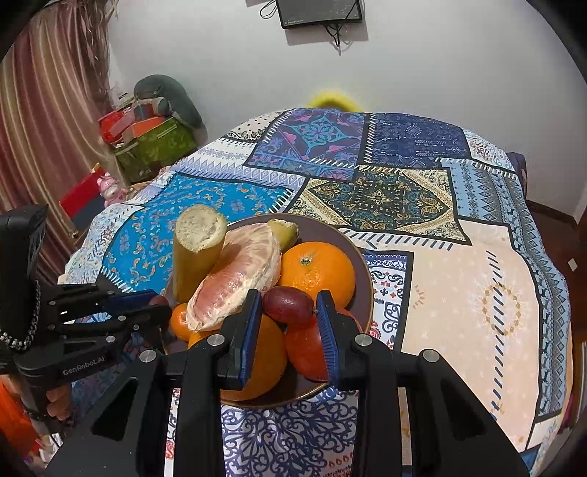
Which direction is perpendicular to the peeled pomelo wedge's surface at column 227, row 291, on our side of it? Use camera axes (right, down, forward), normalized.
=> [-0.10, -0.71, -0.70]
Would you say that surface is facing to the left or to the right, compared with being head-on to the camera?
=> left
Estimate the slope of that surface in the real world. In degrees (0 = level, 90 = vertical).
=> 3 degrees
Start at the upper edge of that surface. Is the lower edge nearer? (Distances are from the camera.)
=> yes
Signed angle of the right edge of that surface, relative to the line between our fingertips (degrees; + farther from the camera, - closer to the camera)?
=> -7
